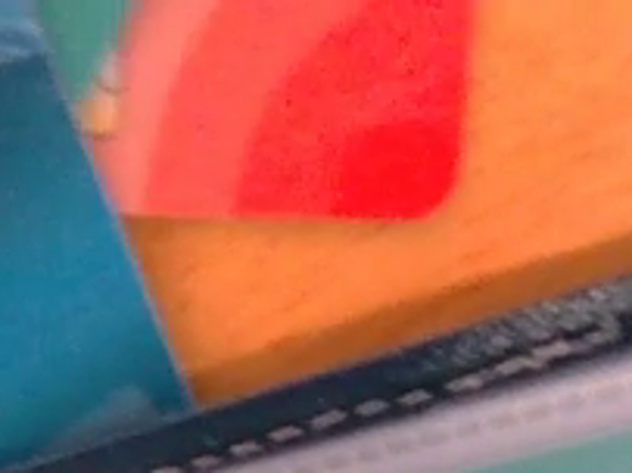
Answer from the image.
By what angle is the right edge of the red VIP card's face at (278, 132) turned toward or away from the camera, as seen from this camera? Toward by 5°
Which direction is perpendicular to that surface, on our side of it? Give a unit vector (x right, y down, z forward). x=-0.05, y=-0.02, z=-1.00
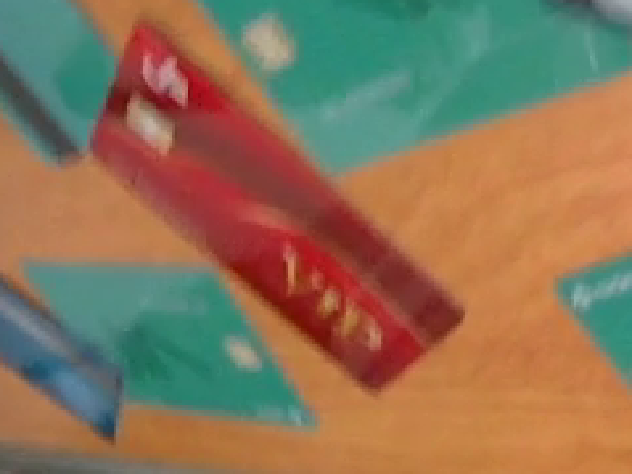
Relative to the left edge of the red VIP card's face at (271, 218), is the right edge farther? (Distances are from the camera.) No
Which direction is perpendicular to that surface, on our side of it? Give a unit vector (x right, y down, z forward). x=-0.62, y=0.59, z=-0.51
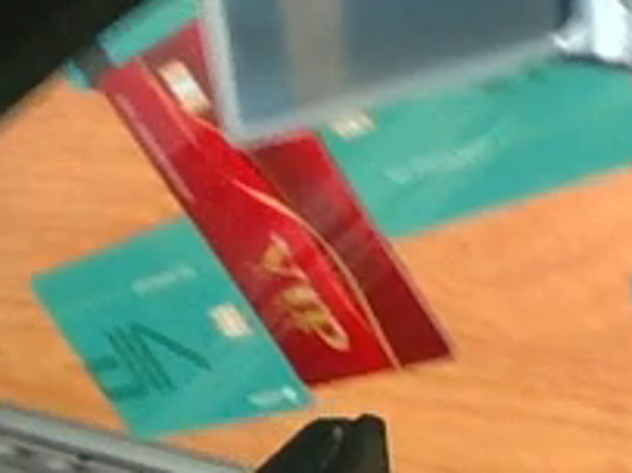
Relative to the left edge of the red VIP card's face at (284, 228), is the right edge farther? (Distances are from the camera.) No
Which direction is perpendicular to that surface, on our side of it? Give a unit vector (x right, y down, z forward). x=-0.63, y=0.54, z=-0.57
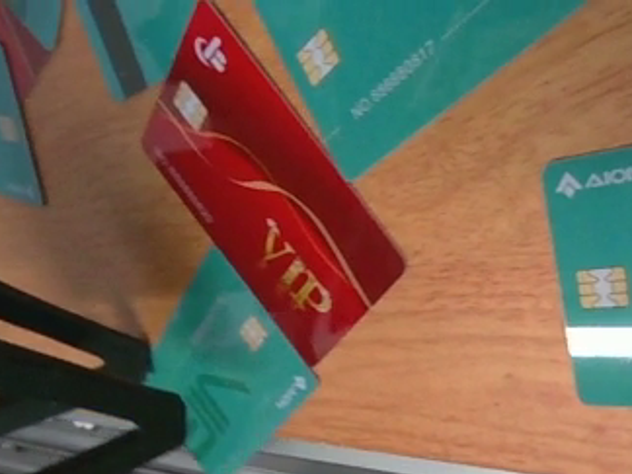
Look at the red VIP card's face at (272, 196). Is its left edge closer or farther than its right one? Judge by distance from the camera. Farther
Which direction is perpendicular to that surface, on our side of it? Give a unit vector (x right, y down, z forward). x=-0.66, y=0.27, z=-0.70
